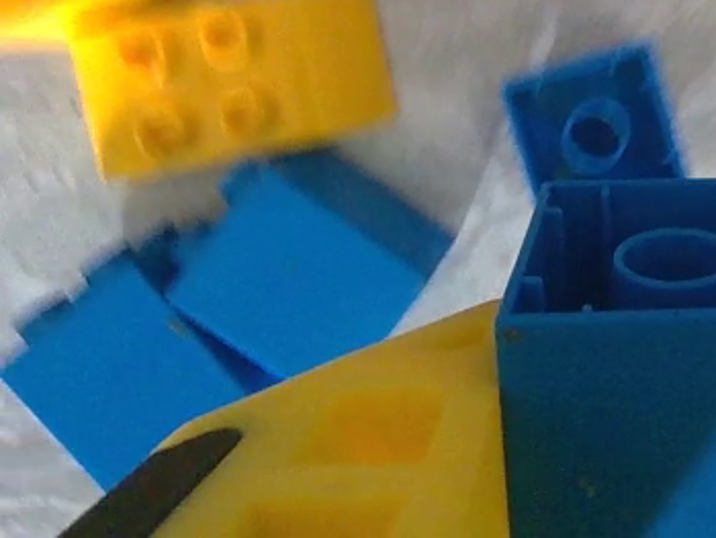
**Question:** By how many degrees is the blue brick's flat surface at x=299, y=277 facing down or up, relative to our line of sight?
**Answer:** Down by 17 deg

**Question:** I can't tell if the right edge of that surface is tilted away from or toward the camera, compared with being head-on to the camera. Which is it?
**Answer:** Toward

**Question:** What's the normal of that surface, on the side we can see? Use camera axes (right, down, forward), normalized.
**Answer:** [-0.26, 0.27, -0.93]

